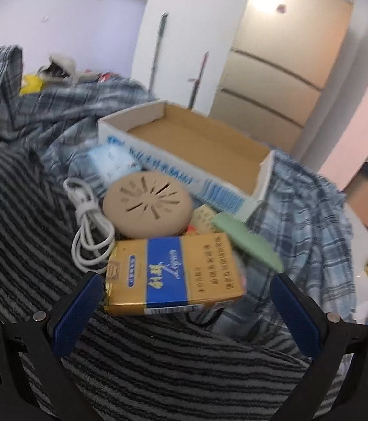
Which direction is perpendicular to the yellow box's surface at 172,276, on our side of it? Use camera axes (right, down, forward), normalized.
(0.00, -0.77, -0.64)
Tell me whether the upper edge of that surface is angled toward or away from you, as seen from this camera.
away
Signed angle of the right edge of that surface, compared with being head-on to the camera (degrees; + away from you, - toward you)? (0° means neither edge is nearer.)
-3
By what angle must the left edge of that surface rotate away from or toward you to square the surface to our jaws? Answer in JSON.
{"turn": "none", "degrees": 0}
